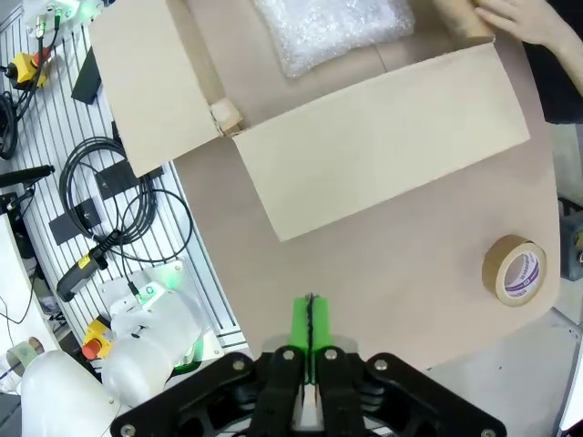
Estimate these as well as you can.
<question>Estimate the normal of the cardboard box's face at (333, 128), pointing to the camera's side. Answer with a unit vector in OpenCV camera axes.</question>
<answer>[-0.04, 0.19, -0.98]</answer>
